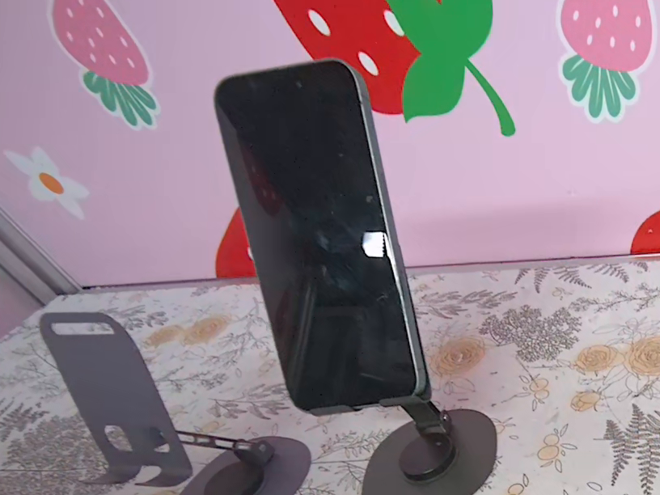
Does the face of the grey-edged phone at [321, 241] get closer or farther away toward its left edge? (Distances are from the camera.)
farther away
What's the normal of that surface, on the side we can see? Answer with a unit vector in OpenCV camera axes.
(-0.54, -0.07, -0.84)
